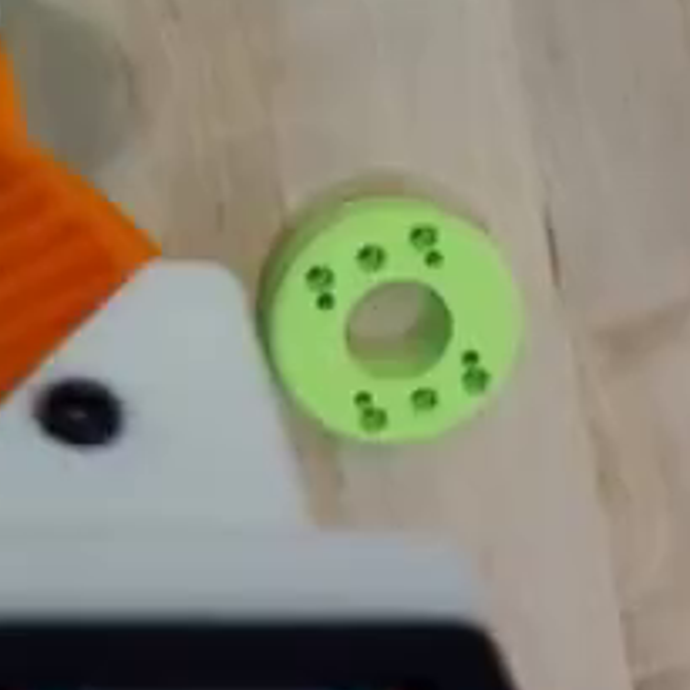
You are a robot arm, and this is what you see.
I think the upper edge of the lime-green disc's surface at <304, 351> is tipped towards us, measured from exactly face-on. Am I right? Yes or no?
Yes.

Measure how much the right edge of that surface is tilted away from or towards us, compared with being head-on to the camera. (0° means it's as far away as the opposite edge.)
Away from us by 19 degrees.

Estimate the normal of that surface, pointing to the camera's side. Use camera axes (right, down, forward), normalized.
(0.34, 0.34, -0.88)

